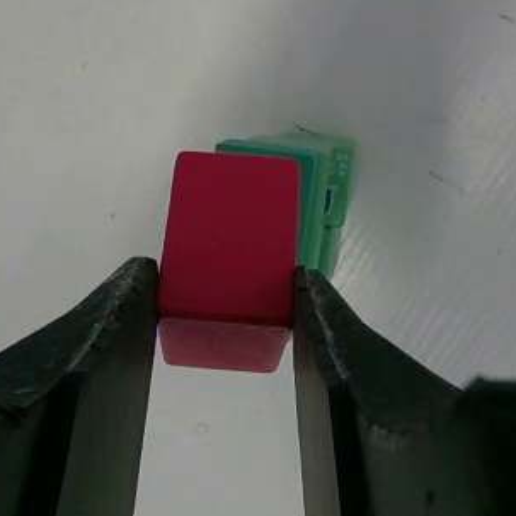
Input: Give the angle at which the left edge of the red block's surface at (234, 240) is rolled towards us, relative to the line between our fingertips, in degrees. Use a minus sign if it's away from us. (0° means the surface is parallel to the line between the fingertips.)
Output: 4
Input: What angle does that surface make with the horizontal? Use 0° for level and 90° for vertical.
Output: 41 deg
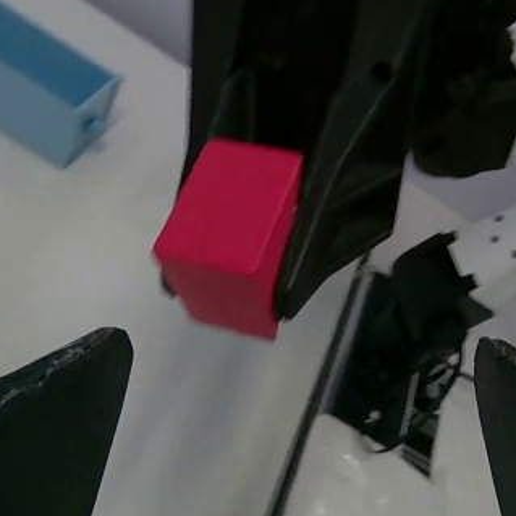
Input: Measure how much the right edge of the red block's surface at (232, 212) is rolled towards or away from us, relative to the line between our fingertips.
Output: 6 deg towards us
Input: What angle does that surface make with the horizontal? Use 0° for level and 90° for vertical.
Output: 38 deg
